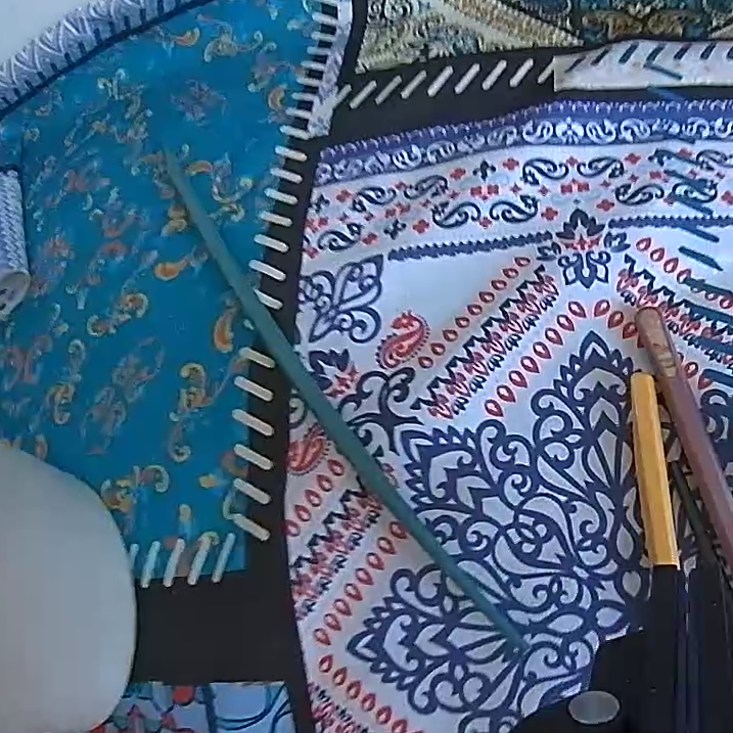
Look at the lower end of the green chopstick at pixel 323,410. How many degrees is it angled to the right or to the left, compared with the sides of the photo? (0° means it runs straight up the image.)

36 degrees to the right.

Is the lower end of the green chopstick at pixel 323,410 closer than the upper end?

Yes.

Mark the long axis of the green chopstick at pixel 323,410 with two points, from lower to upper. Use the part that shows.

524,647 and 164,148

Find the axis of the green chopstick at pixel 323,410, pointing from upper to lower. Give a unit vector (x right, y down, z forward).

x=0.55, y=0.66, z=-0.51

